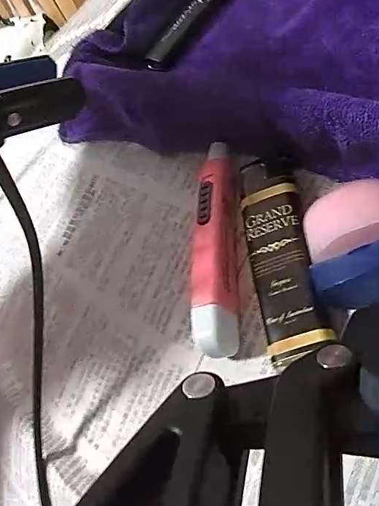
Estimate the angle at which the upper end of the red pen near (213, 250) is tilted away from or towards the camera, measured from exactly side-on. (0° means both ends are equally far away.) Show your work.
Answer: Ends: upper (218, 142); lower (219, 358)
Axis, lower to upper (right, down, forward): [0.05, -0.87, 0.49]
Result: away by 32 degrees
